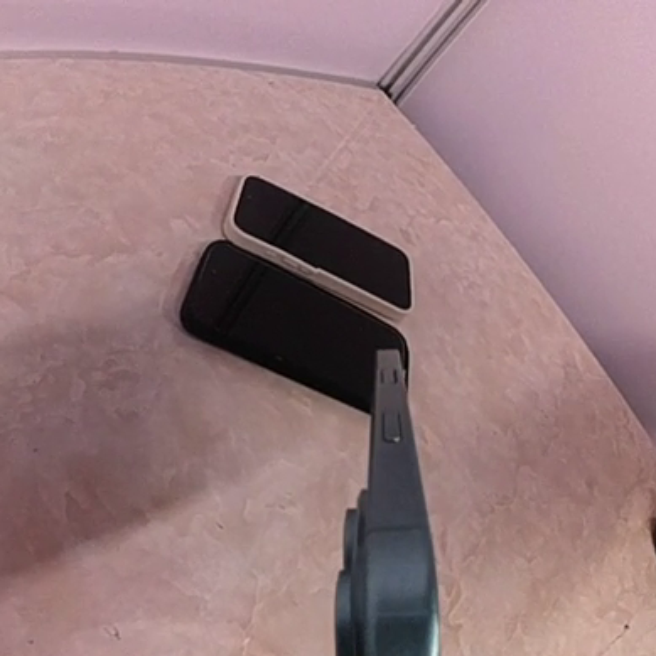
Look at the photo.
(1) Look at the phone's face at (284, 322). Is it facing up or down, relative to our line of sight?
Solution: Up
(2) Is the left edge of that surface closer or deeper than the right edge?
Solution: Closer
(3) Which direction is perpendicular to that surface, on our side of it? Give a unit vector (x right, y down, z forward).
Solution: [0.50, -0.56, -0.66]
